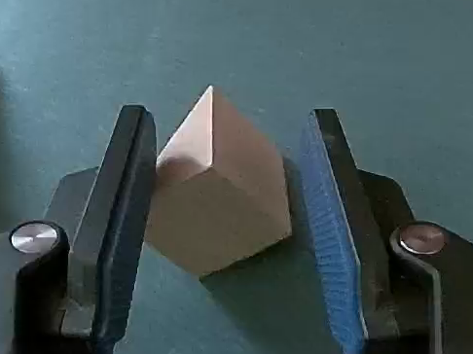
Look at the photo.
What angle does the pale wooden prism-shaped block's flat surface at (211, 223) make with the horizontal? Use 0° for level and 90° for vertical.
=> 71°.
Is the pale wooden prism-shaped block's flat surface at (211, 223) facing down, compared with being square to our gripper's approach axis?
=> Yes.
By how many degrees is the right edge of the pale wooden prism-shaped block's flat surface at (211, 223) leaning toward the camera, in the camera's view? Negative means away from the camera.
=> -7
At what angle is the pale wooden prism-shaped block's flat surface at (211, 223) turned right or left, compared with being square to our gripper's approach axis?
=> Right by 6°.
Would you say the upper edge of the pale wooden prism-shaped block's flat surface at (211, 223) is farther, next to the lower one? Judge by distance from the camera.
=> No.
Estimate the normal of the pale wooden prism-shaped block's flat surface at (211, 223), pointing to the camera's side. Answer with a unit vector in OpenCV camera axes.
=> [0.11, 0.68, -0.73]
